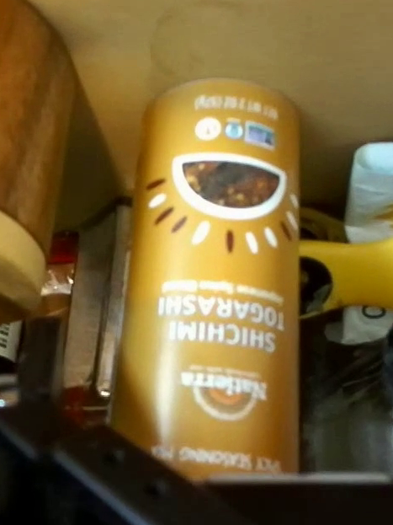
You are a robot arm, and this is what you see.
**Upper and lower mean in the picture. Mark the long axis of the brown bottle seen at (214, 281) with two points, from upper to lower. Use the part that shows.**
(228, 80) and (201, 479)

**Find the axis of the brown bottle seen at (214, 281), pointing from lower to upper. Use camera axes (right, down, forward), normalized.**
[0.07, -0.93, 0.37]

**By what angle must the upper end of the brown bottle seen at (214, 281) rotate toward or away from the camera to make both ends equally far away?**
Turn it toward the camera by 22 deg

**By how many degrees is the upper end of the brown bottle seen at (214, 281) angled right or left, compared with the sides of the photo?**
Right by 4 deg

